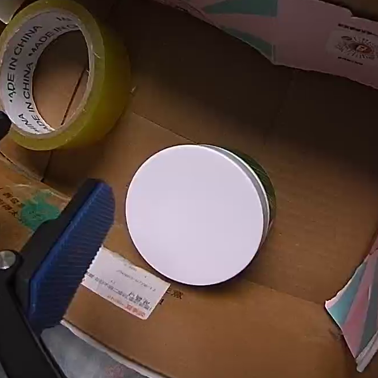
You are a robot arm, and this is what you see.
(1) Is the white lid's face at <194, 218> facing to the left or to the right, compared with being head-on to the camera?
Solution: To the left
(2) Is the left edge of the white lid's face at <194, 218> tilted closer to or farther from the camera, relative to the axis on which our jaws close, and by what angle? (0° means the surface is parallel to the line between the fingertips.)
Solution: Farther from the camera by 7°
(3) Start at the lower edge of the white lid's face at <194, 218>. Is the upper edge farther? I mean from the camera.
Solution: Nope
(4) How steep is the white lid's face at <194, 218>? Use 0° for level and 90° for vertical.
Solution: 1°
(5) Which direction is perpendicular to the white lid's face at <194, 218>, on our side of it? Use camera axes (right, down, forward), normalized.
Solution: [-0.31, 0.14, -0.94]
